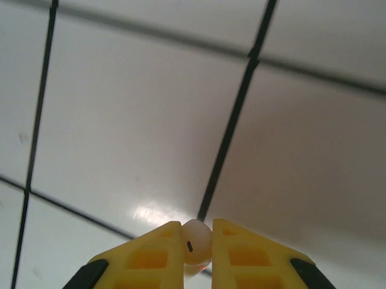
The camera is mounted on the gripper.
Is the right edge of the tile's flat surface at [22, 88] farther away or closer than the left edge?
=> closer
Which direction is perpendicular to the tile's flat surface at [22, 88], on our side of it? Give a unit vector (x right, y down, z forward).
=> (-0.25, 0.14, -0.96)
